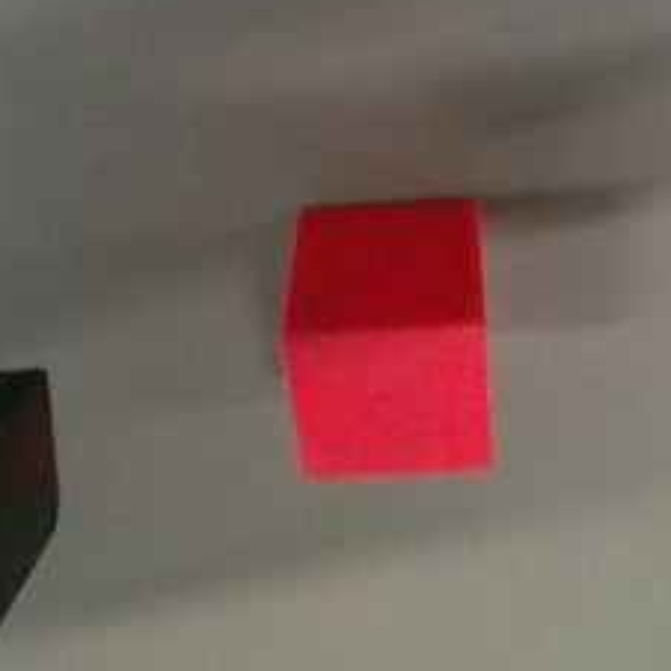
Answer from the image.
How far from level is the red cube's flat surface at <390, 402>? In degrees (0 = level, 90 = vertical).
4 deg
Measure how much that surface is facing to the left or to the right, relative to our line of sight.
1 deg to the left
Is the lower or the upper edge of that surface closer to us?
The upper edge
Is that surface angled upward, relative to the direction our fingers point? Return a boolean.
False
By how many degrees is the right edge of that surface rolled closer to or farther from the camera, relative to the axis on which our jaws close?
1 deg farther from the camera
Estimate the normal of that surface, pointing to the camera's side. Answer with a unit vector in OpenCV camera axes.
x=-0.06, y=0.65, z=-0.76
